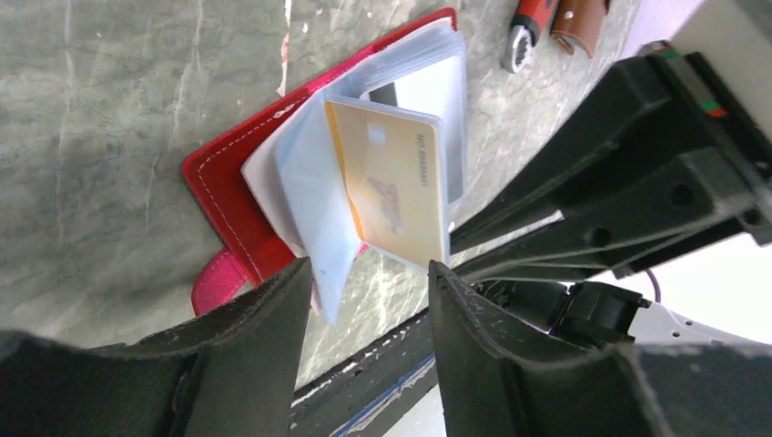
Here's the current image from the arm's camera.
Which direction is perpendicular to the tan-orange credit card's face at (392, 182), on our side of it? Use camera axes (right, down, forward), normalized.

x=-0.53, y=0.61, z=-0.59

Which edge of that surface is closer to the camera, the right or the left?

The right edge

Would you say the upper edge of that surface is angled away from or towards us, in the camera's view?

Towards us

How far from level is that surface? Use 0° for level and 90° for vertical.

83 deg

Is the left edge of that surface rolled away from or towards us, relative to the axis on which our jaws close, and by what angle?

32 deg away from us

